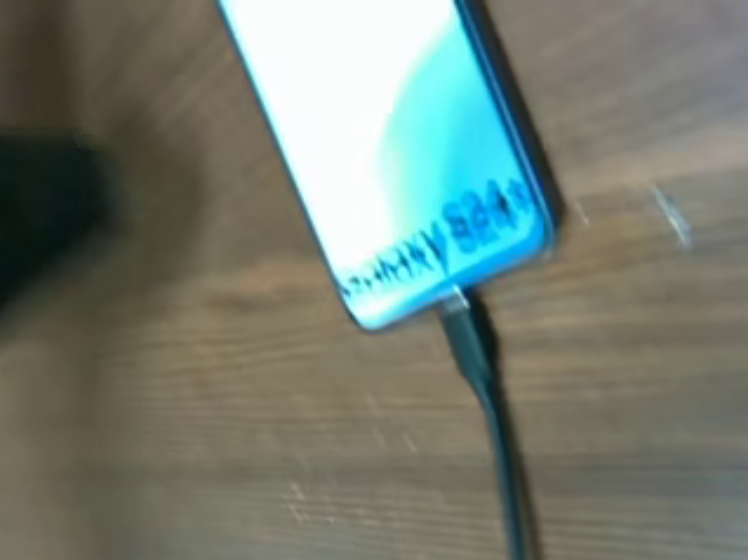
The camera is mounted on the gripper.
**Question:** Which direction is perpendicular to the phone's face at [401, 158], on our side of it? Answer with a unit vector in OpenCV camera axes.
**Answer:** (-0.67, 0.19, -0.71)

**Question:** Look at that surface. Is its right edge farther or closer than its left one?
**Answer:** Closer

